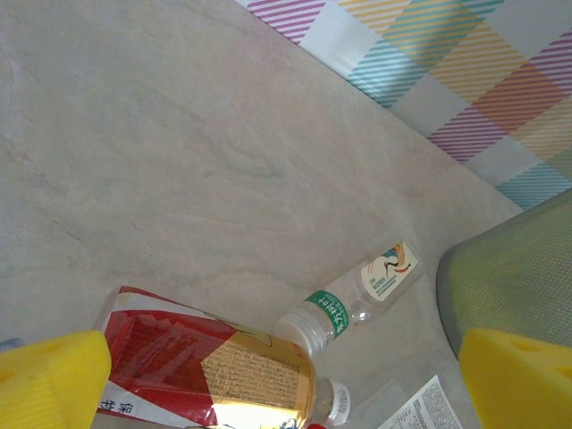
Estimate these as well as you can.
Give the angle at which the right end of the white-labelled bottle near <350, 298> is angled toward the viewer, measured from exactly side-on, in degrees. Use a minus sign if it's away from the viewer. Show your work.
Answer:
Ends: right <418, 250>; left <283, 346>
Axis, left to right (right, down, forward): x=0.78, y=-0.37, z=0.51
Result: -34
